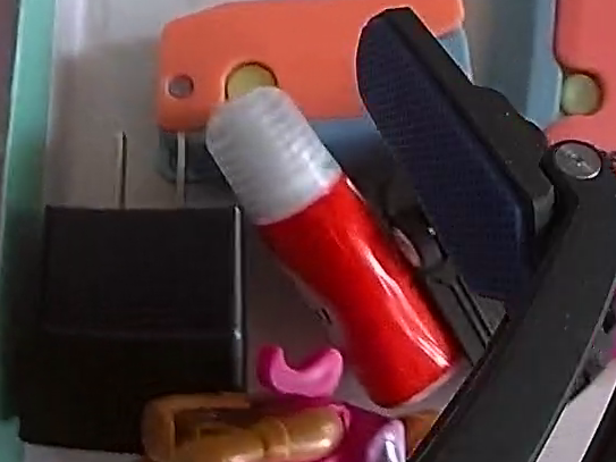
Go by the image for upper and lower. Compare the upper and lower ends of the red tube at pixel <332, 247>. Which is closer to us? upper
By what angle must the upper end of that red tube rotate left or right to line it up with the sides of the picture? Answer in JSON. {"turn": "right", "degrees": 35}
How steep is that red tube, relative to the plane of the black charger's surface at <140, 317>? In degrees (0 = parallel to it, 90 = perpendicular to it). 13°
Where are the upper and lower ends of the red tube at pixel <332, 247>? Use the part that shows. <229, 96> and <433, 393>
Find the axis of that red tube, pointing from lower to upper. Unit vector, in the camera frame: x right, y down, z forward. x=-0.55, y=-0.82, z=-0.17
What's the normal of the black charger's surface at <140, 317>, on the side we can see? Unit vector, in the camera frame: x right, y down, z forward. x=0.04, y=-0.09, z=-1.00
